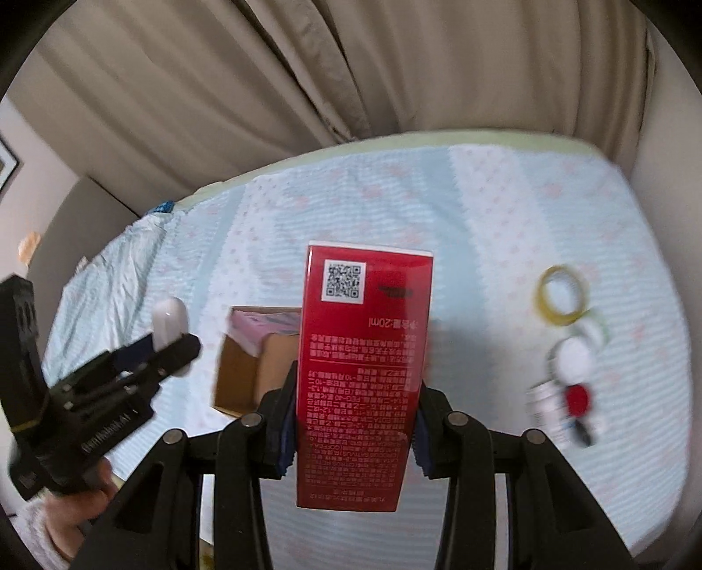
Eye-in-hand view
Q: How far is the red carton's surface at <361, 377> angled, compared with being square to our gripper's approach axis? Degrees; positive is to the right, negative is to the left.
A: 1
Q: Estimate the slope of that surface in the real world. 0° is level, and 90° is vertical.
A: 30 degrees
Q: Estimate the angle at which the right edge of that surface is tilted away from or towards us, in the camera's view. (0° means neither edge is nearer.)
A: 3 degrees away
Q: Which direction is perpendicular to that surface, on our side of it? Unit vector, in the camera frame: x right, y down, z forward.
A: (0.01, -0.04, -1.00)
